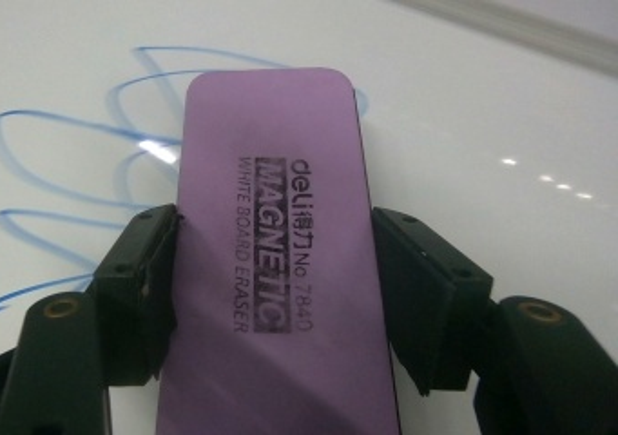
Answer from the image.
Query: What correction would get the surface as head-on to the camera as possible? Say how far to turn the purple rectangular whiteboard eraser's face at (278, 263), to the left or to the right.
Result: turn it 3° left
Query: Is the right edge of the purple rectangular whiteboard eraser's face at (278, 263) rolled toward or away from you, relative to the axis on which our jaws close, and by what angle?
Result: 4° toward
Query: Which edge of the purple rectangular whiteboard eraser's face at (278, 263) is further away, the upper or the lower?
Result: upper
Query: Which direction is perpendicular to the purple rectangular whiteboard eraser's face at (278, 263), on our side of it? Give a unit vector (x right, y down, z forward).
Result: [0.12, -0.35, -0.93]
